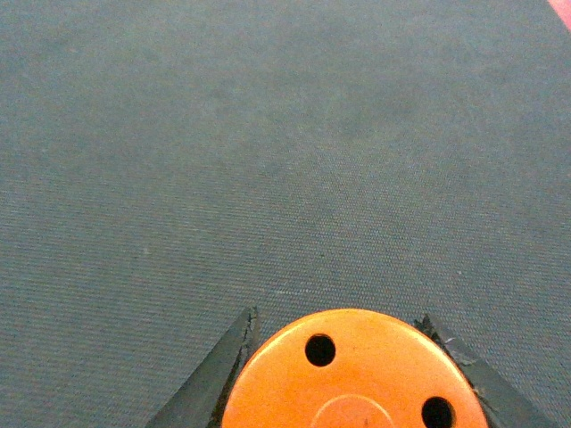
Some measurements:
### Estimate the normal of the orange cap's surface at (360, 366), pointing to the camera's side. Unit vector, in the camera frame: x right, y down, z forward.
(-0.06, -0.53, -0.85)

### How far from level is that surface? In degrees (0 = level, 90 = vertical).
8°

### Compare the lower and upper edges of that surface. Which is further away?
upper

